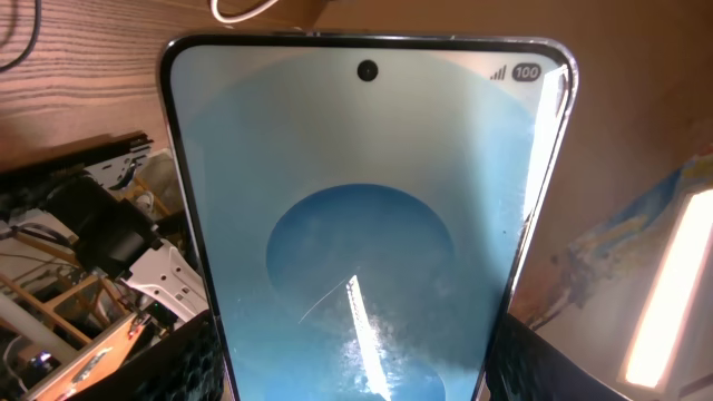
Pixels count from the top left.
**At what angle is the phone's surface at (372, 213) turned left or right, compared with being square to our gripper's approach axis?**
0°

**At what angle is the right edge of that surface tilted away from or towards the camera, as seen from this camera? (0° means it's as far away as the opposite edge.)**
2° away from the camera

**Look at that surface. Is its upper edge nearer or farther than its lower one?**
nearer

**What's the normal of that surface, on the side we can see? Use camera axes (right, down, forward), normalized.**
(0.00, 0.44, -0.90)

